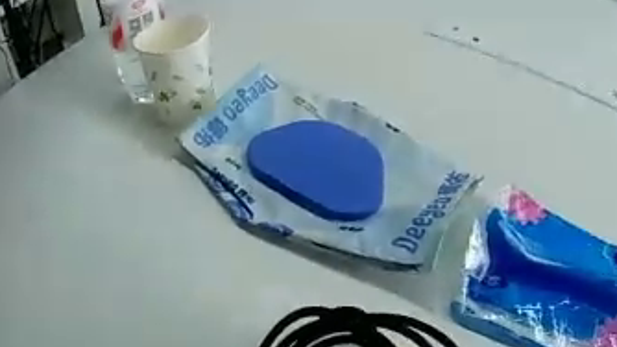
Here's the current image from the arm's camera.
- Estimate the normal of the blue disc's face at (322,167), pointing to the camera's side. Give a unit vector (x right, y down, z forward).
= (-0.07, -0.67, -0.74)
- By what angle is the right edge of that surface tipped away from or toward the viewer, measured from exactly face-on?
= 3° toward the viewer
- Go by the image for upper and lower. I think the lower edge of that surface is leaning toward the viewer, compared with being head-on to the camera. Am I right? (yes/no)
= Yes
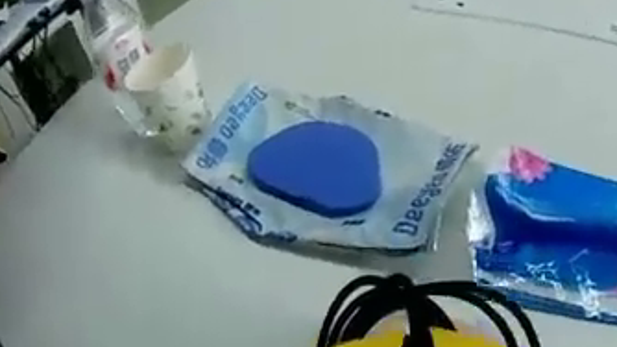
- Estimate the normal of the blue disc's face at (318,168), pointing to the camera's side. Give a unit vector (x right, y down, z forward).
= (-0.28, -0.62, -0.73)
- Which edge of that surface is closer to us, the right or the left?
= The right edge
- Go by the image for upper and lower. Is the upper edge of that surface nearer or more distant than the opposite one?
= More distant
